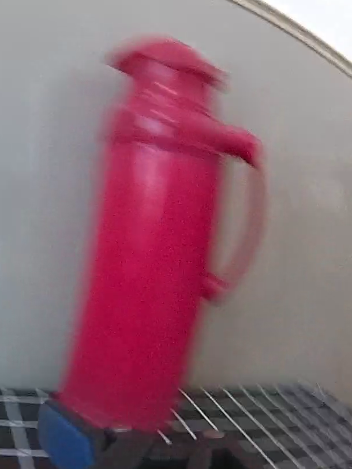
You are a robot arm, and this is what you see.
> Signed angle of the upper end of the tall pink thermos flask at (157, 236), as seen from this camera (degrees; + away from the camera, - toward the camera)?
-2
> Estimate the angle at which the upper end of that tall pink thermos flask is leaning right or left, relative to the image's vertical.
right by 9 degrees
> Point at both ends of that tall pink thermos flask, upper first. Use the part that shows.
(170, 39) and (111, 431)
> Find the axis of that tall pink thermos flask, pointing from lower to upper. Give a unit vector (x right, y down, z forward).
(0.18, -0.98, -0.02)
